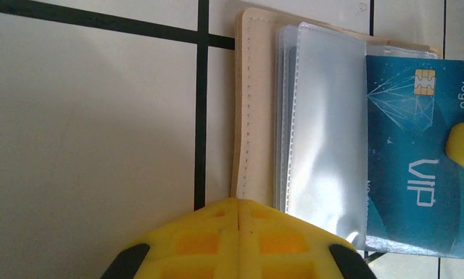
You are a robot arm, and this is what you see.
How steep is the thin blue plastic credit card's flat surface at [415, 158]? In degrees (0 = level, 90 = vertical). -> 44°
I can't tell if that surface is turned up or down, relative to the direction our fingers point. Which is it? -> Up
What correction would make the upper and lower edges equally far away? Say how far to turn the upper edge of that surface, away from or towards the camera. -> Turn it 10° away from the camera
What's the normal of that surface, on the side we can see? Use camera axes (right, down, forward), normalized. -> (-0.14, 0.12, -0.98)
